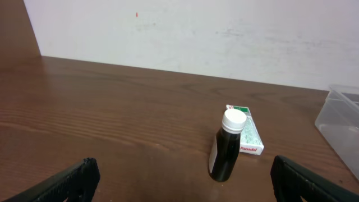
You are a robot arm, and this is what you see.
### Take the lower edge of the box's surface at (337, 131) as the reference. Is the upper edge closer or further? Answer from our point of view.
Further

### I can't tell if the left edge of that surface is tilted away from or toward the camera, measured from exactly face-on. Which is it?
Away from the camera

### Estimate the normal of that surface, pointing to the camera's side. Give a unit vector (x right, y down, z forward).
x=-0.98, y=-0.17, z=0.06

